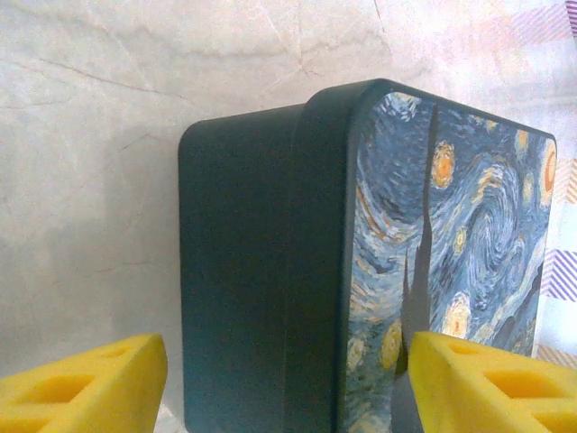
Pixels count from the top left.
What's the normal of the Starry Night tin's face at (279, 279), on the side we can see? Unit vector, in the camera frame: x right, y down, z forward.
[-0.74, 0.05, -0.67]
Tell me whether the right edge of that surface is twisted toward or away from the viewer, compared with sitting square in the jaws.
Toward the viewer.
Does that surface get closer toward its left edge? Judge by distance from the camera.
No.
